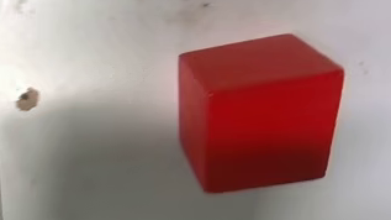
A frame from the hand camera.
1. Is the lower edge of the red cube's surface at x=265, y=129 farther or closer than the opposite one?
Farther
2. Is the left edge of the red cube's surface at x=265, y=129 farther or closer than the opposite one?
Closer
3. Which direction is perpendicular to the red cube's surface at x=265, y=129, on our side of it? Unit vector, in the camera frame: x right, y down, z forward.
x=0.22, y=0.42, z=-0.88
